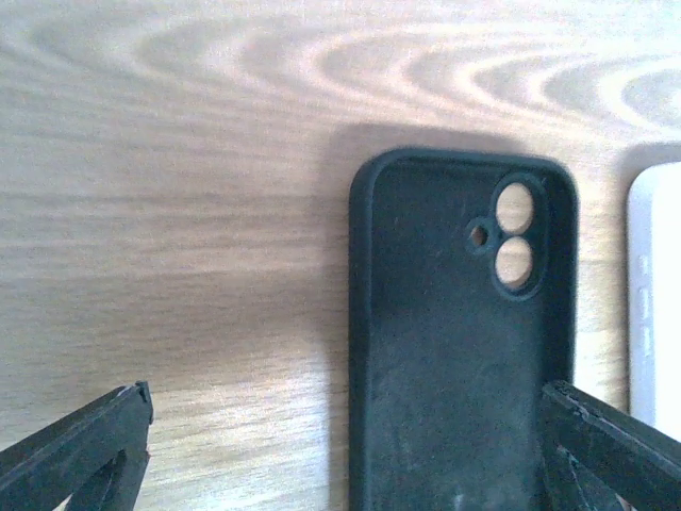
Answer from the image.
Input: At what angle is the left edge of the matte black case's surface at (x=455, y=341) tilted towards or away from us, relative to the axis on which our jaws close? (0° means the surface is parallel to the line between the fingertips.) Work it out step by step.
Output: Normal (right, down, forward): x=0.33, y=0.04, z=-0.94
Line between the fingertips: x=1.00, y=-0.01, z=0.00
Result: towards by 20°
